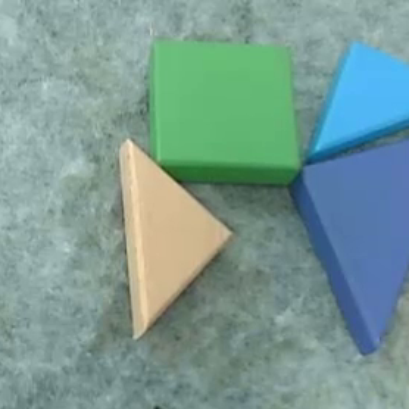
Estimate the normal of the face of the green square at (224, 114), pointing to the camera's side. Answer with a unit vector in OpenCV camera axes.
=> (0.24, -0.44, -0.87)
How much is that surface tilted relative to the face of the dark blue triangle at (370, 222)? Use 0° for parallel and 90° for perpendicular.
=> 1 degree
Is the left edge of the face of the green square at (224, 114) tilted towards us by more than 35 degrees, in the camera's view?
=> no
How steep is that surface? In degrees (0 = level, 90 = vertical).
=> 2 degrees
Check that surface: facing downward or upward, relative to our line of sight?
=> upward
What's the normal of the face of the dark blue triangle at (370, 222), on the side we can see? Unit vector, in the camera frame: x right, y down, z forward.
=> (0.25, -0.43, -0.87)
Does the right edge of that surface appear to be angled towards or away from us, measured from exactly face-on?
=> away from us
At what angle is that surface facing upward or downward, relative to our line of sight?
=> upward by 26 degrees
